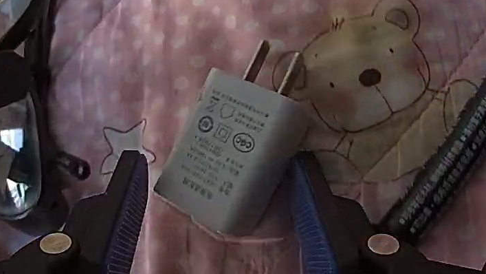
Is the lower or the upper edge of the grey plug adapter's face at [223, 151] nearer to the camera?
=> lower
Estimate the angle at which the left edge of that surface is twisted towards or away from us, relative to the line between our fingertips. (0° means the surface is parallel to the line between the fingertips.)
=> away by 20 deg
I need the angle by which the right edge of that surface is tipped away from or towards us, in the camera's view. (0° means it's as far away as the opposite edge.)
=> towards by 19 deg
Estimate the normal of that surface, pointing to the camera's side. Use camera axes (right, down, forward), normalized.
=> (-0.27, -0.26, -0.93)
